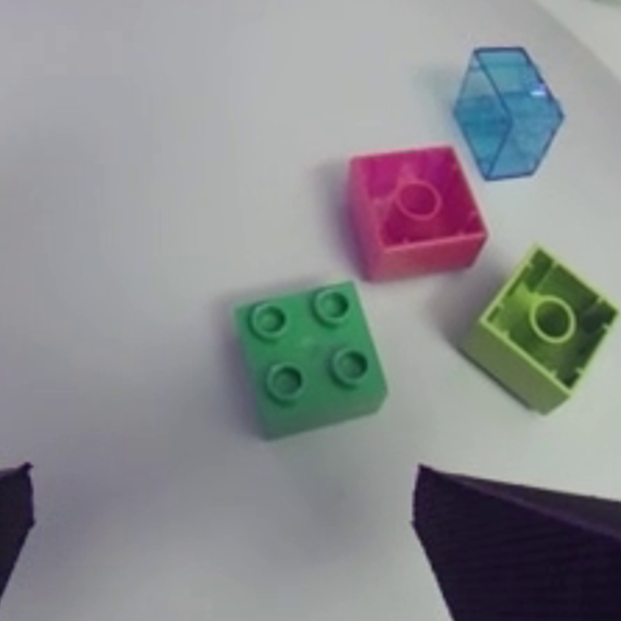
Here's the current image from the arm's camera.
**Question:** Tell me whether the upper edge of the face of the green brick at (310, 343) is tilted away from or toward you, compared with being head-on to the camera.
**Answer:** away from me

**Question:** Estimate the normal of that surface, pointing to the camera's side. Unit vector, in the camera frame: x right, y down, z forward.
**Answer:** (0.06, -0.41, -0.91)

